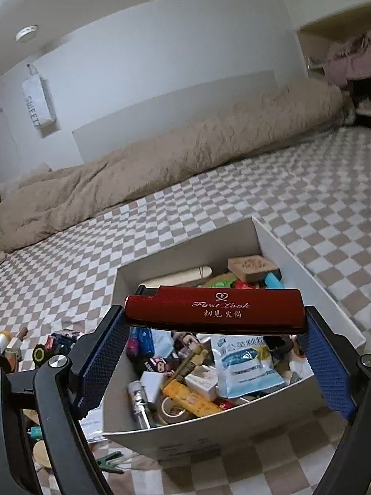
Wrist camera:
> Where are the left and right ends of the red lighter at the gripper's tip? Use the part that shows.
124,307 and 305,312
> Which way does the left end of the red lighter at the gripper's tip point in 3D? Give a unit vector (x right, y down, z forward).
x=-0.99, y=-0.02, z=0.17
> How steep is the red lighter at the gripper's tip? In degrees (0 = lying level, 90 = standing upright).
16°.
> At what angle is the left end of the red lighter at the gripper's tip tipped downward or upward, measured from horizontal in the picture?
2° upward.
